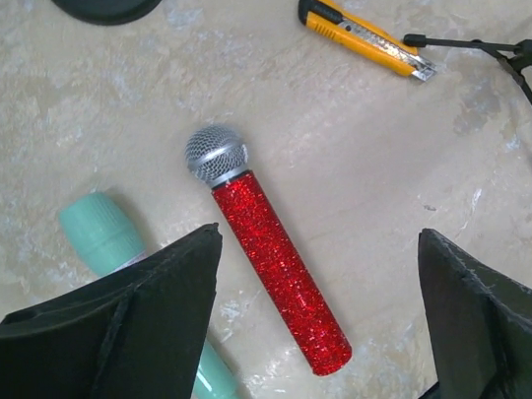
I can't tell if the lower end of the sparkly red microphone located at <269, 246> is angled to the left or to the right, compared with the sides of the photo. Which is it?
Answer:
to the right
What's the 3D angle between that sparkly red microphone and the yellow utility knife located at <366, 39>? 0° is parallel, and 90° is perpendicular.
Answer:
36 deg
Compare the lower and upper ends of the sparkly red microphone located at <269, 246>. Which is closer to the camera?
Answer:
the upper end
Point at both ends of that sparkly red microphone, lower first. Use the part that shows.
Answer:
<340, 368> and <201, 129>
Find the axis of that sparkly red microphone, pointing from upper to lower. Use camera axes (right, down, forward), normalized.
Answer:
x=0.49, y=0.87, z=0.07
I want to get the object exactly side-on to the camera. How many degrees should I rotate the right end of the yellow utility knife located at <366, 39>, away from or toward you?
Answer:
turn it toward me by 6 deg
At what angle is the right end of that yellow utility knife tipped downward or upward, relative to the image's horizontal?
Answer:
downward by 28 deg
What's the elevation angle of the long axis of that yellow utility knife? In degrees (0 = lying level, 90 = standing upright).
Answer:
2 deg
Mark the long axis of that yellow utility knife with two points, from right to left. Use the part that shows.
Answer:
<433, 75> and <297, 3>
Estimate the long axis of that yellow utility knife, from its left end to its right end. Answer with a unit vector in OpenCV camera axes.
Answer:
x=0.91, y=0.41, z=0.04
